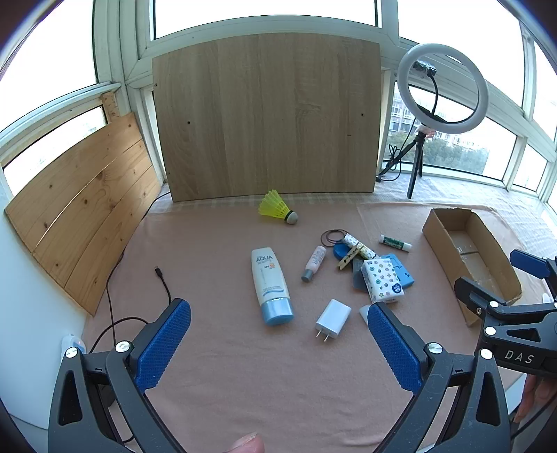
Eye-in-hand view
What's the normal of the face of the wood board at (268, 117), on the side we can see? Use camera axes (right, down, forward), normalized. [0.01, 0.51, -0.86]
